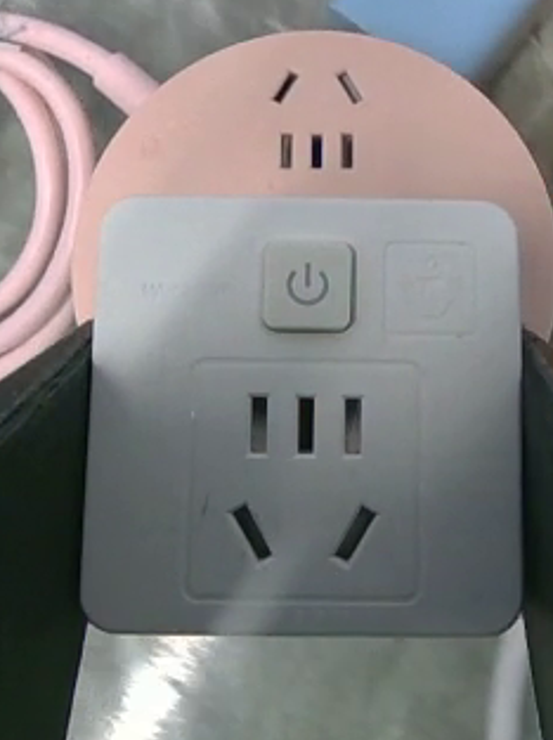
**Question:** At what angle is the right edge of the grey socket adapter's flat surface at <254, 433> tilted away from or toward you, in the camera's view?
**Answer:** Toward by 4 degrees

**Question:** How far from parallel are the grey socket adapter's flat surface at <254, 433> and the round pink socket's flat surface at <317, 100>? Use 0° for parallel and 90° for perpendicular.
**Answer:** 9 degrees

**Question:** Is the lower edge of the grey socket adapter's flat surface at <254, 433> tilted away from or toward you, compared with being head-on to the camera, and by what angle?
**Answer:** Toward by 1 degree

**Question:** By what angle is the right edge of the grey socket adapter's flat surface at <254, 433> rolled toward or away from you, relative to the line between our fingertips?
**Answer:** Away by 2 degrees

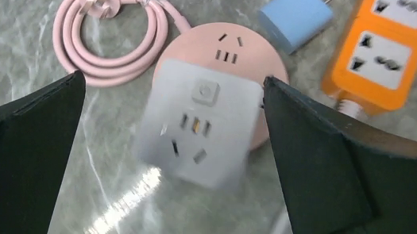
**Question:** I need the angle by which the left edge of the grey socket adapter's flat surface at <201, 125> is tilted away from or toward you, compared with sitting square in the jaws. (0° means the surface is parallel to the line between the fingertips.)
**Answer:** Away by 8 degrees

